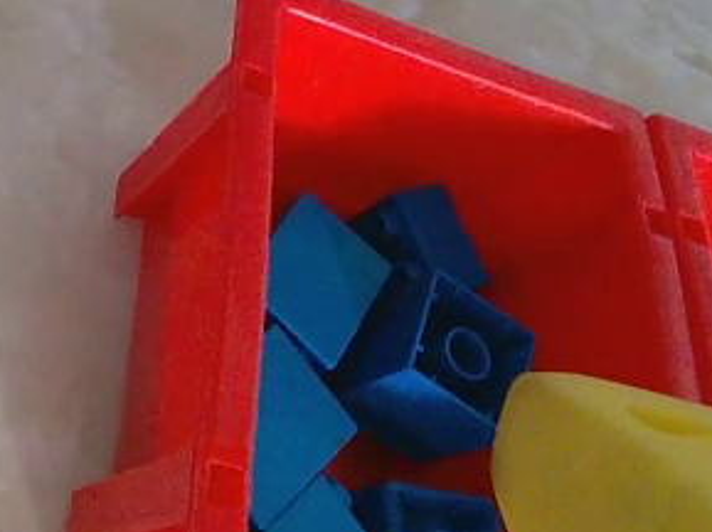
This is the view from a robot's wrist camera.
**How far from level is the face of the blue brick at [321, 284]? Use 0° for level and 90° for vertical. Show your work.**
Normal (right, down, forward): [0.56, -0.34, -0.76]
Up: [0.56, -0.34, -0.76]
Result: 0 degrees

